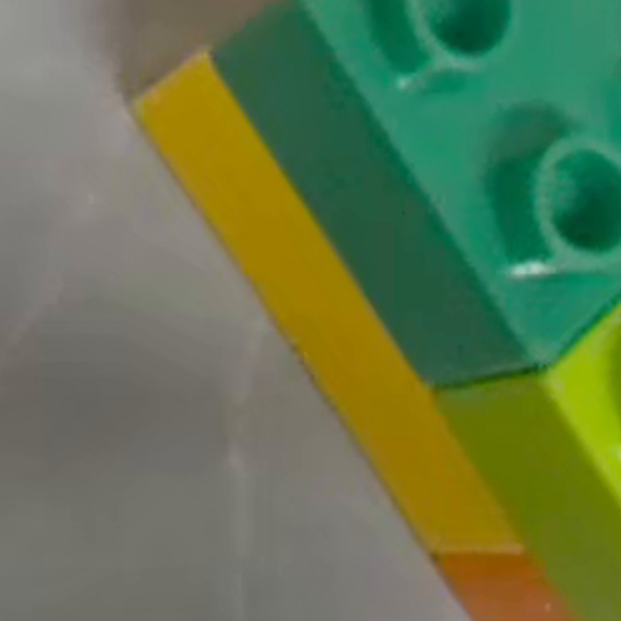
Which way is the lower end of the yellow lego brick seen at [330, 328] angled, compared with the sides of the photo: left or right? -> Right
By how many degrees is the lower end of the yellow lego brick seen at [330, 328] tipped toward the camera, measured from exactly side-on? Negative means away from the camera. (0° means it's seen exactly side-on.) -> -8
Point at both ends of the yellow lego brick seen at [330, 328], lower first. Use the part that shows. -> [494, 573] and [164, 79]
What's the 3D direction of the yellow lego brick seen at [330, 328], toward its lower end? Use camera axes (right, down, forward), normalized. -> [0.57, 0.81, 0.12]
